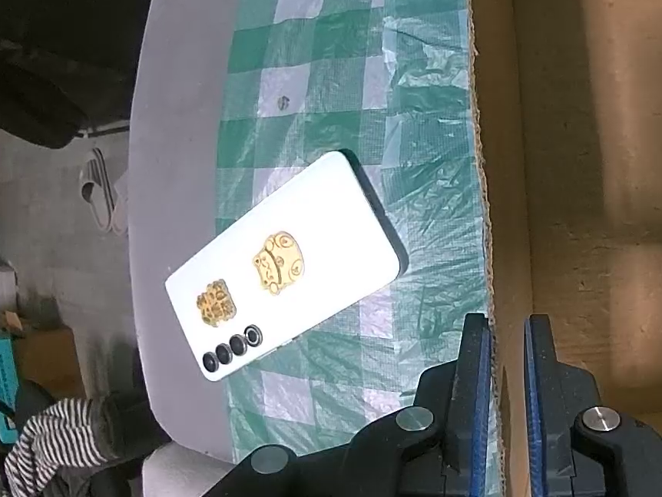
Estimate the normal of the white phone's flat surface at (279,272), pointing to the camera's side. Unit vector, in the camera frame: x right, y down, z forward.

[-0.46, 0.04, -0.89]

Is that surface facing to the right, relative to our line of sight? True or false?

False.

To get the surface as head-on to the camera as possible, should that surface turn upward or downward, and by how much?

Turn it upward by 6°.

